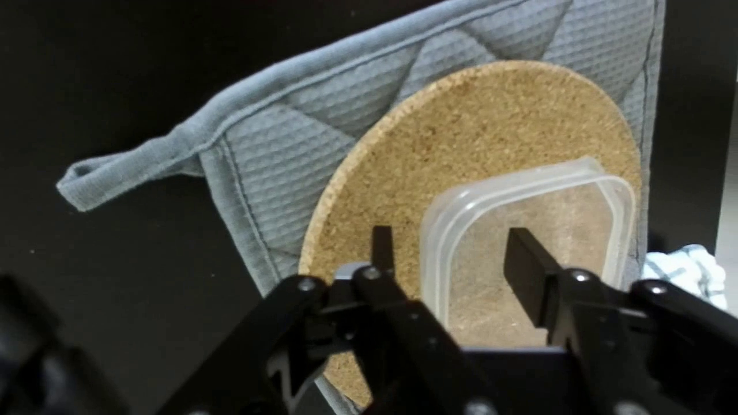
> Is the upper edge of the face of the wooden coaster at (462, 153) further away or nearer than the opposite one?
nearer
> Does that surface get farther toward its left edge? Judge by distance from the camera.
no
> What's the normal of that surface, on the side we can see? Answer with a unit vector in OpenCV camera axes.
(0.36, 0.37, -0.85)
